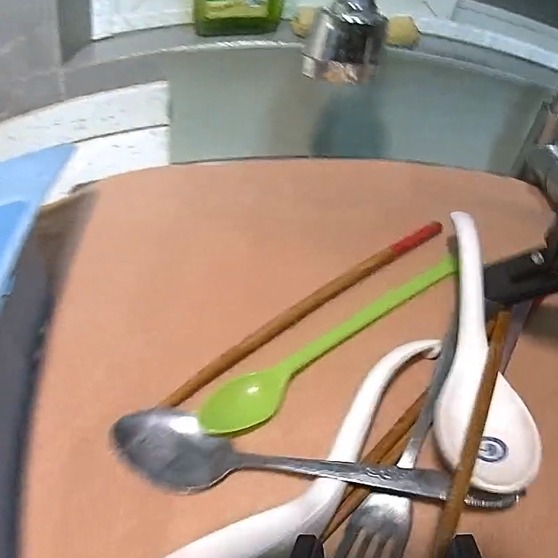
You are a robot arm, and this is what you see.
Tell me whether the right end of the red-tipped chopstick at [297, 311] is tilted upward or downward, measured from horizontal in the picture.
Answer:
Up.
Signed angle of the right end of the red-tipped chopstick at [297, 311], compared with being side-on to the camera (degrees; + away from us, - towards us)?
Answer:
29
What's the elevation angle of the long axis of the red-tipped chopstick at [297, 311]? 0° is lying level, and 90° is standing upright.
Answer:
1°.
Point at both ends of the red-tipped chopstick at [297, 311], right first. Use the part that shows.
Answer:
[442, 225] and [161, 410]
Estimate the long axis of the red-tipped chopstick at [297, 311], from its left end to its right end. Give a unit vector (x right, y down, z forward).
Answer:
x=0.77, y=-0.46, z=0.43
